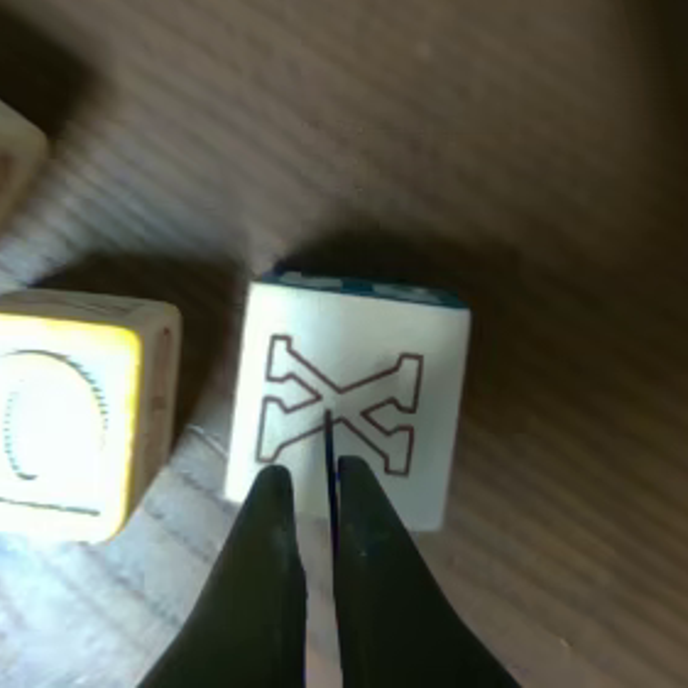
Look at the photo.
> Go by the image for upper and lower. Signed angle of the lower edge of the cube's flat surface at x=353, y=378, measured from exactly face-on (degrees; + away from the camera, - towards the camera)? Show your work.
Normal (right, down, forward): (0.07, 0.04, -1.00)
Result: 5
